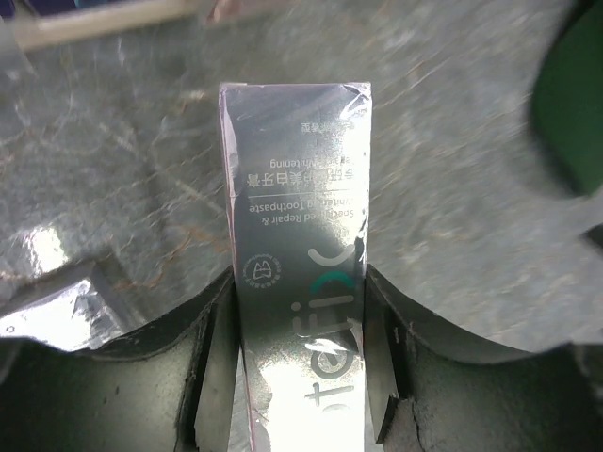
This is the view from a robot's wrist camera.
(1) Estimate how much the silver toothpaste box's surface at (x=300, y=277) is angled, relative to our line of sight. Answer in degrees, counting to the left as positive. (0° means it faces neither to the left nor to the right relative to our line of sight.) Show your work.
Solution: Normal (right, down, forward): [0.19, 0.26, -0.95]
Result: -12
